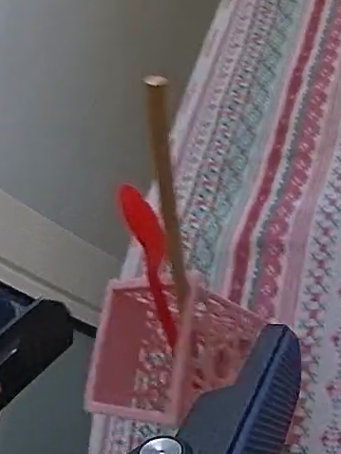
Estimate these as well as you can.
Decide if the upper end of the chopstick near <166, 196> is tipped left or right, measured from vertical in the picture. left
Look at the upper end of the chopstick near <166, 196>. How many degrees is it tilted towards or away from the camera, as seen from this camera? towards by 36 degrees
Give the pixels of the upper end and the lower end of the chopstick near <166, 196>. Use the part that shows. <153, 75> and <187, 315>
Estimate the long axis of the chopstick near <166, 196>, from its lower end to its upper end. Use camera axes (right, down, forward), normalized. (-0.13, -0.79, -0.61)
